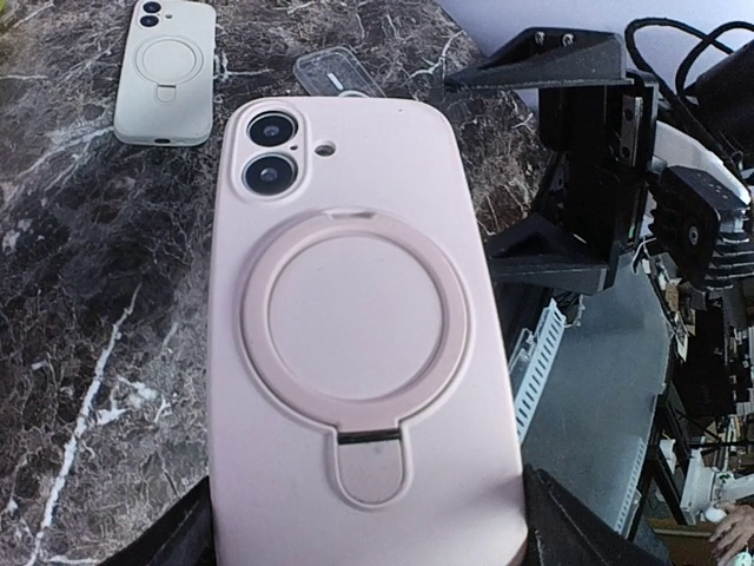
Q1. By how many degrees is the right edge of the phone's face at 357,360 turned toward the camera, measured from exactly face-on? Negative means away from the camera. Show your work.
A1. Normal (right, down, forward): [0.12, -0.36, -0.92]
Result: -4

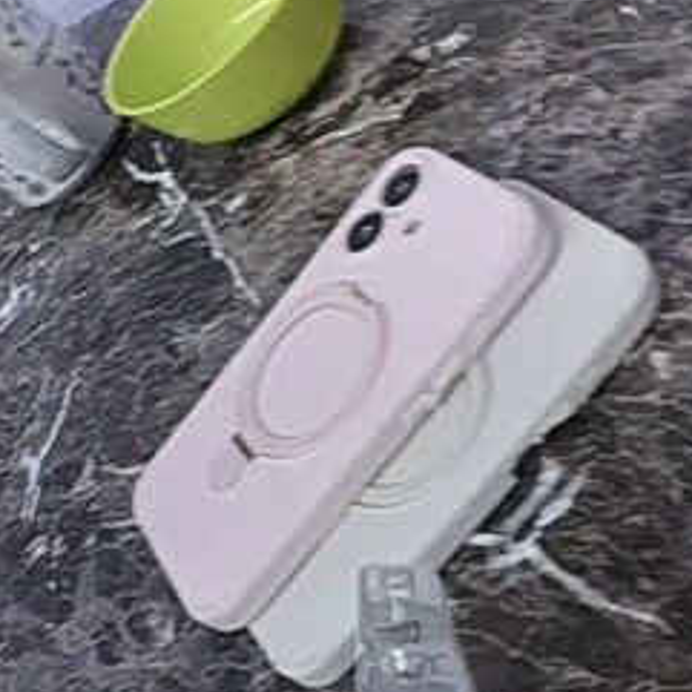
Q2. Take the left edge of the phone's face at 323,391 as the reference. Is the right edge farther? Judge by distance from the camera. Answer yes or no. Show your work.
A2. Normal (right, down, forward): [-0.61, -0.46, -0.64]
Result: No

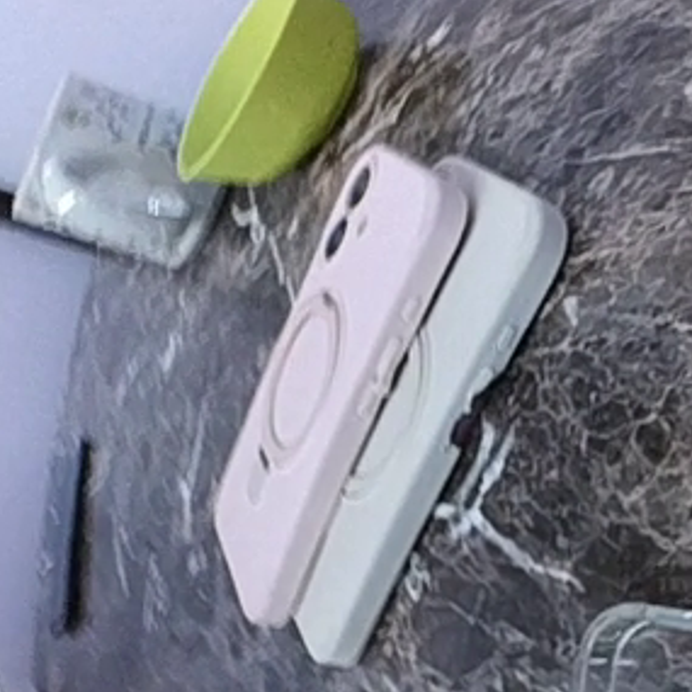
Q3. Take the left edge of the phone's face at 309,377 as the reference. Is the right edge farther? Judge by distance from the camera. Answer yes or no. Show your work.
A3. Normal (right, down, forward): [-0.87, -0.27, -0.42]
Result: No

